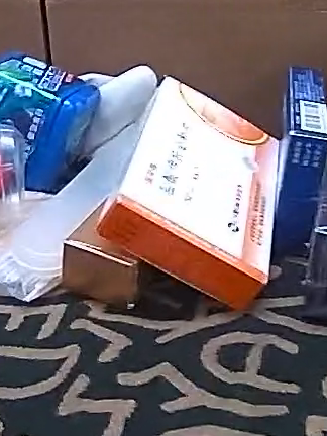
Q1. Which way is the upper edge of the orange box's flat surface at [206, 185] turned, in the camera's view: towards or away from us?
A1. Away

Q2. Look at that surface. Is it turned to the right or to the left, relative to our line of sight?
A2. Right

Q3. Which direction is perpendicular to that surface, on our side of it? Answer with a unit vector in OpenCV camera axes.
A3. x=0.49, y=-0.67, z=-0.56

